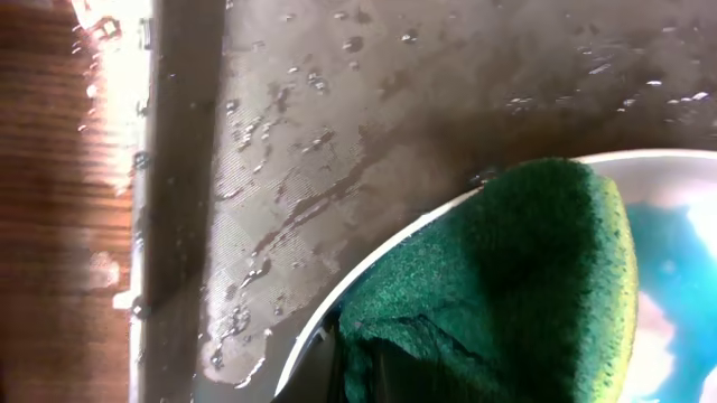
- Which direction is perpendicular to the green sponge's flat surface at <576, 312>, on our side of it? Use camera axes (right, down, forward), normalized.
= x=-0.11, y=0.16, z=-0.98
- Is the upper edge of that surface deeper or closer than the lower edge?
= closer
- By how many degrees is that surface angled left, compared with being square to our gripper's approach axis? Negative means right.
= 7
